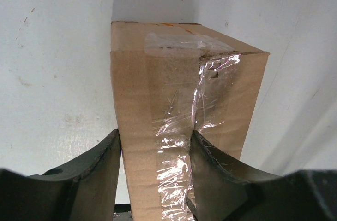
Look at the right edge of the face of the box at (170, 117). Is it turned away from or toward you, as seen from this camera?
away
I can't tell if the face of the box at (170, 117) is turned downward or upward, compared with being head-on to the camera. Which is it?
down
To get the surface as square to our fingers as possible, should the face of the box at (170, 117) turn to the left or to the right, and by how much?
turn it left by 13°
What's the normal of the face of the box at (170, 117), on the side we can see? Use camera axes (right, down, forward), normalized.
x=0.25, y=0.48, z=-0.84
